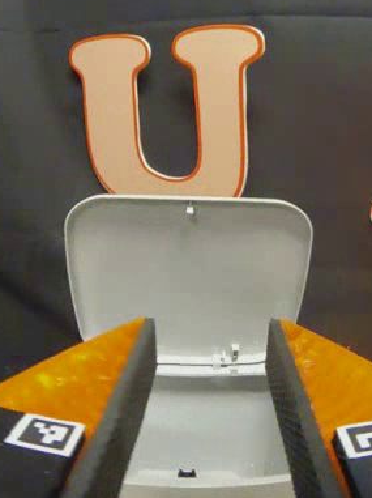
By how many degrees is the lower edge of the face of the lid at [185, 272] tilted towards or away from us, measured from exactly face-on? 32° away from us
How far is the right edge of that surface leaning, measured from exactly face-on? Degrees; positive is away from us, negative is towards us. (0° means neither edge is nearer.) 0
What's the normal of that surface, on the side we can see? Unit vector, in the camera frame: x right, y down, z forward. (0.01, 0.47, -0.88)
